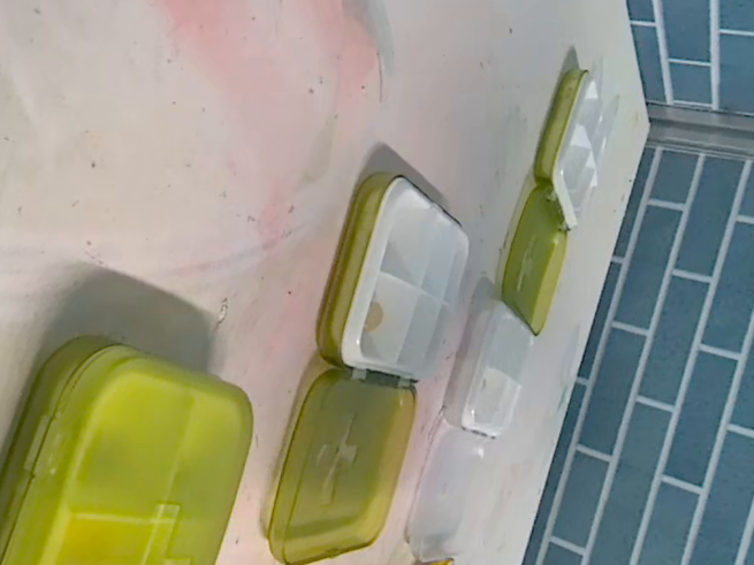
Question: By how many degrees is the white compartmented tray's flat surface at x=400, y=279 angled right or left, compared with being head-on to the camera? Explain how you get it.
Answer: Normal (right, down, forward): x=0.80, y=0.22, z=-0.56
Result: 57 deg right.

